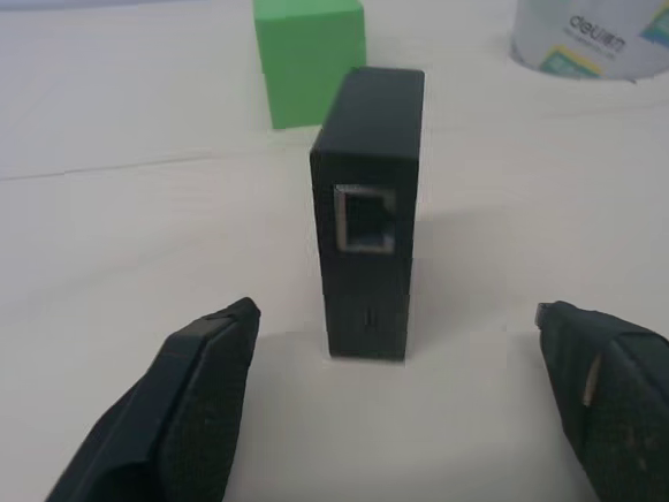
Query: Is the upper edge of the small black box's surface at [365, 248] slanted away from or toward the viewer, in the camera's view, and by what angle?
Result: 35° toward
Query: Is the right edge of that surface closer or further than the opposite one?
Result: Closer
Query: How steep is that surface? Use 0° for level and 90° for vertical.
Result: 87°
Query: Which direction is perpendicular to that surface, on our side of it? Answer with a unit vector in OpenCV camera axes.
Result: (-0.20, 0.57, -0.80)
